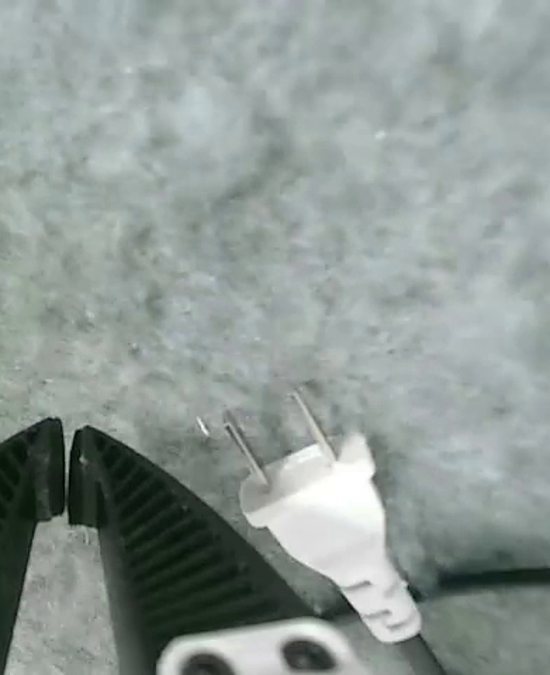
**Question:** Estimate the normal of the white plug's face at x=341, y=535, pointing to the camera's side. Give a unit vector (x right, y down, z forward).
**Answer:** (-0.01, 0.40, -0.91)

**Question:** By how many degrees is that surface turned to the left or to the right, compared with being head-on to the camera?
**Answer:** to the right by 4°

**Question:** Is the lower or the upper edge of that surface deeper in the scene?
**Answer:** the lower edge

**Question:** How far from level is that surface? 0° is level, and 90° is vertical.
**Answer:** 13°

